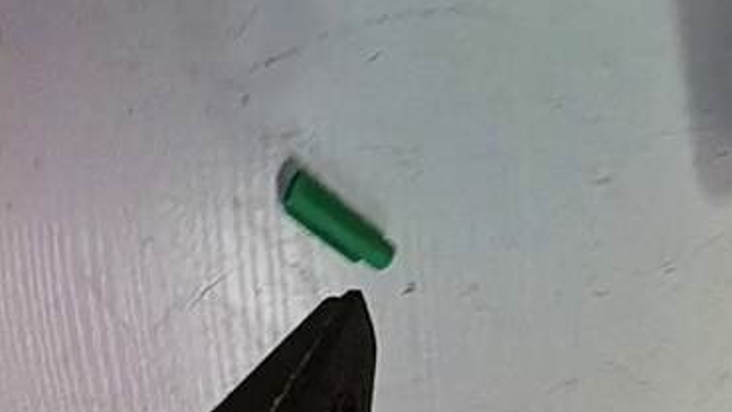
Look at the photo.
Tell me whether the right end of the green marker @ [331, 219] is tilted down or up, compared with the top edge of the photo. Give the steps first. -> Ends: right [388, 263]; left [276, 174]
Result: Down
